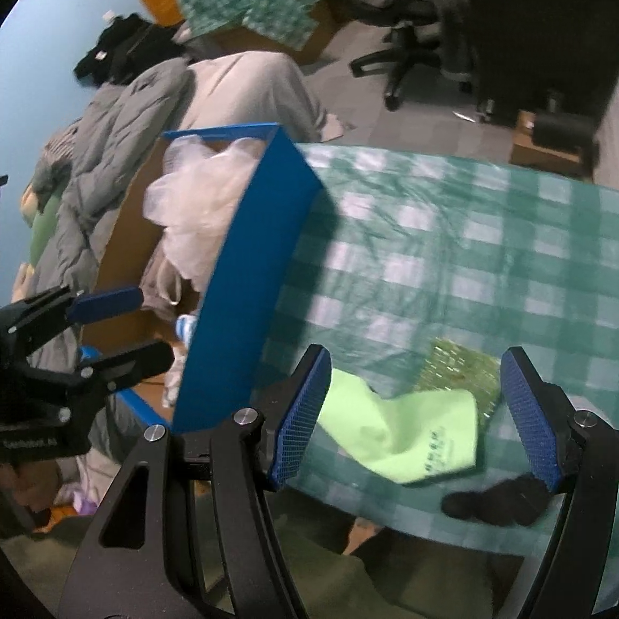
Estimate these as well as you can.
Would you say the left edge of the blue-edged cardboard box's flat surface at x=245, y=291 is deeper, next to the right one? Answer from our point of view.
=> No
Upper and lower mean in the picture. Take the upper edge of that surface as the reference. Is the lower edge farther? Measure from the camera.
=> Yes
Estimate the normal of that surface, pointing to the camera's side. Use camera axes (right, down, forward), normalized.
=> [0.86, 0.25, -0.44]
